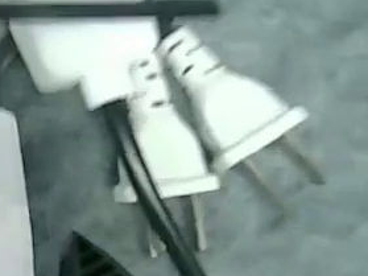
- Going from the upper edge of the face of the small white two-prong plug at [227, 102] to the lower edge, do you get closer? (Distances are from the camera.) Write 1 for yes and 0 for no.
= 1
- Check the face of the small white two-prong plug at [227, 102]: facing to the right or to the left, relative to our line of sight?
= to the right
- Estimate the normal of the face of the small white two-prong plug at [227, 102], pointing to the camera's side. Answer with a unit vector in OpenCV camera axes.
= (0.19, -0.36, -0.91)
